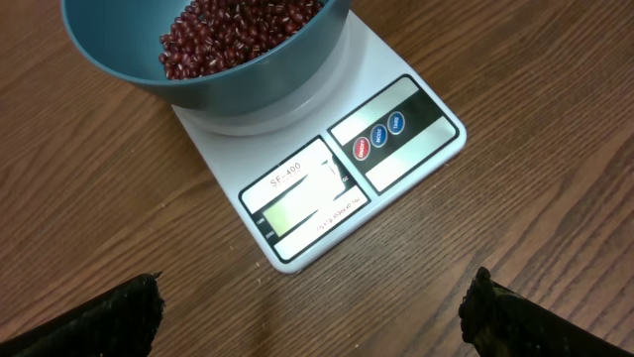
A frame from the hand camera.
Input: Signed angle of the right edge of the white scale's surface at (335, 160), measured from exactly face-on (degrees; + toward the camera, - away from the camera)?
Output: 3
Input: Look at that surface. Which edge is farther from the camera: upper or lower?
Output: upper
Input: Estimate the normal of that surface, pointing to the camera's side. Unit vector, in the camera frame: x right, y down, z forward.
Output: x=-0.10, y=-0.23, z=-0.97
